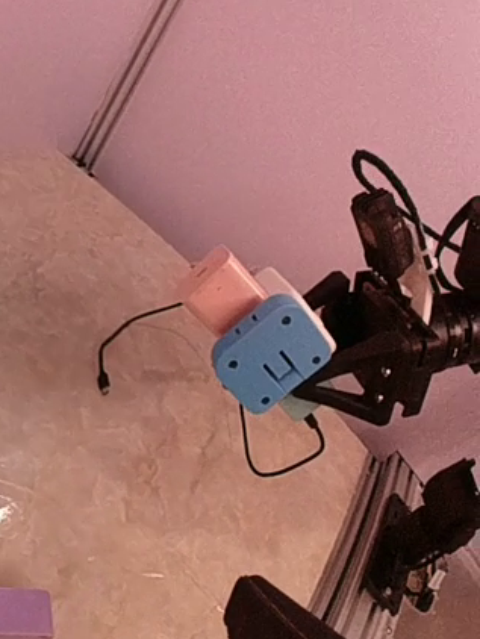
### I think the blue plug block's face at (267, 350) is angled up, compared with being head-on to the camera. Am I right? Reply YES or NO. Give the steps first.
Normal (right, down, forward): [0.26, 0.38, -0.88]
Result: NO

